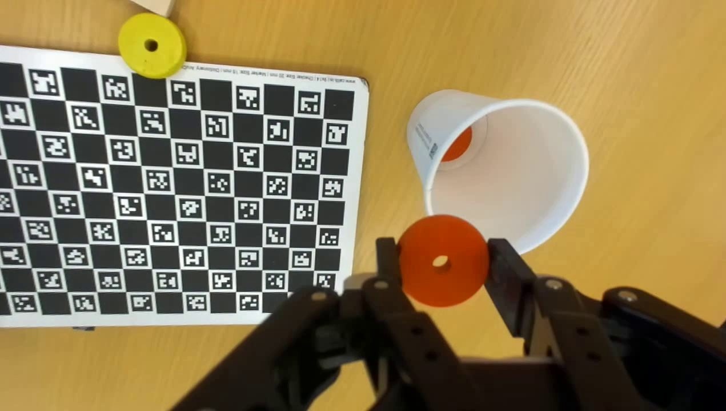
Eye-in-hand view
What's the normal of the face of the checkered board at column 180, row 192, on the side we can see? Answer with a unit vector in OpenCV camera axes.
(0.13, 0.38, -0.92)
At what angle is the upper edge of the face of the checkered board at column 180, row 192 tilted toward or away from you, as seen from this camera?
21° toward me
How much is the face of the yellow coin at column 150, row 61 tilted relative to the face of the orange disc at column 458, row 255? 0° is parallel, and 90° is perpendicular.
7°
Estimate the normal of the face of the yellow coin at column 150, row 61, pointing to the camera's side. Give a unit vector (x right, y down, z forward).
(0.13, 0.18, -0.98)
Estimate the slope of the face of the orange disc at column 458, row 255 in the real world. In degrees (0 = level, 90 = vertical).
16°
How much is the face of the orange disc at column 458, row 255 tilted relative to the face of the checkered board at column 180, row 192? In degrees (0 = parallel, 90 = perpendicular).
15°
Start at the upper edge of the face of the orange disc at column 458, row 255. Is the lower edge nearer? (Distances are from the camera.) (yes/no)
no
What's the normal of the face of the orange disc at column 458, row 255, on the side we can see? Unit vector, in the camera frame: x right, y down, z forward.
(0.01, 0.16, -0.99)
